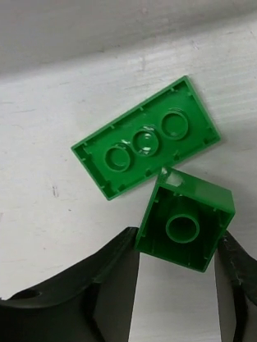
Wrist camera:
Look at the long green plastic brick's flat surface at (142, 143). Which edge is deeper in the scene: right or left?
left
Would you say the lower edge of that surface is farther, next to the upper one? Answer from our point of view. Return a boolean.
true
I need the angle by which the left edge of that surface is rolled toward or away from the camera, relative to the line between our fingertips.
away by 4°
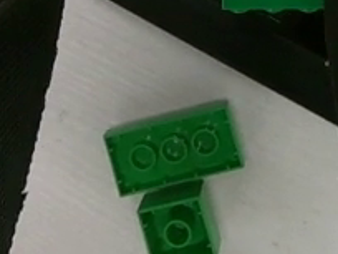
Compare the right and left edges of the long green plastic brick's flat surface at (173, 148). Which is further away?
left
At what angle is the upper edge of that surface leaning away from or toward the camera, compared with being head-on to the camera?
toward by 22°
